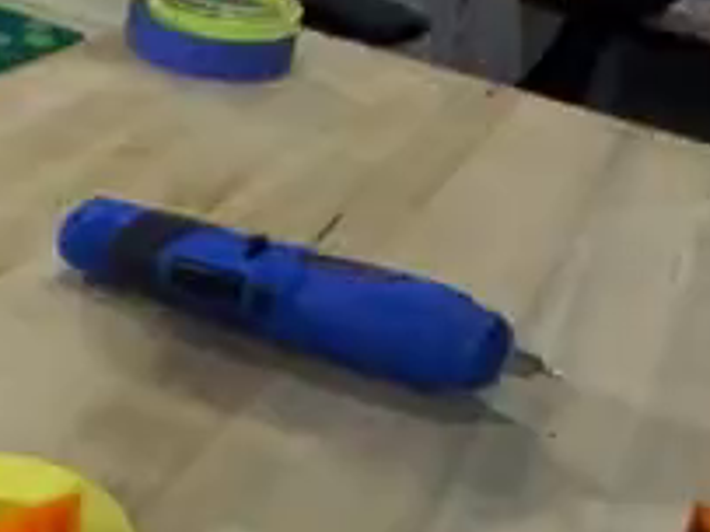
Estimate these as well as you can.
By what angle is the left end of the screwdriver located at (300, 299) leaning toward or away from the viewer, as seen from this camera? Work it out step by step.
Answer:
Ends: left (62, 226); right (549, 376)
Axis, right to left (right, down, forward): [-0.94, -0.30, 0.16]
Result: 11 degrees away
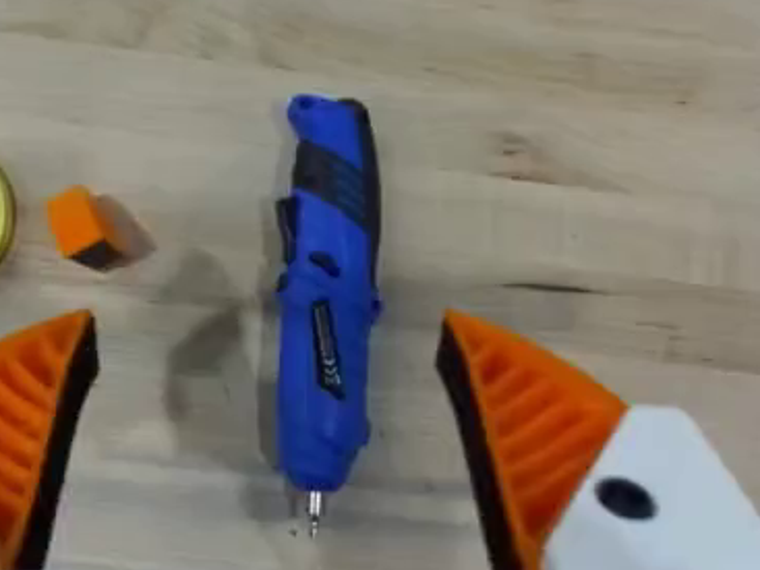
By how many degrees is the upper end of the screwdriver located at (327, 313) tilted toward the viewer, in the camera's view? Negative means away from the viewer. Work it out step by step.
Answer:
Ends: upper (341, 96); lower (312, 533)
Axis, lower to upper (right, down, forward): [0.06, -0.99, 0.10]
Result: -4
